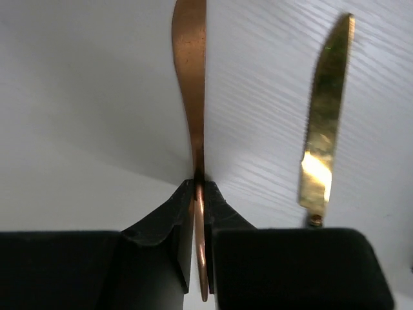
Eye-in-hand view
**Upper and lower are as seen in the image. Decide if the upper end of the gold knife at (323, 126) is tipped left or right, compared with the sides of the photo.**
Right.

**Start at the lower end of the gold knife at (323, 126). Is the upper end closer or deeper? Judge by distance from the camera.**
Closer.

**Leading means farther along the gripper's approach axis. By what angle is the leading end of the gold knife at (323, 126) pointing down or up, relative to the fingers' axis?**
Up by 68°.

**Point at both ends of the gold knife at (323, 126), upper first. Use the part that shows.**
(339, 14) and (308, 224)

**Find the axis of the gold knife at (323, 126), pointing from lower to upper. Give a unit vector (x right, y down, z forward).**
[-0.09, -0.88, -0.48]

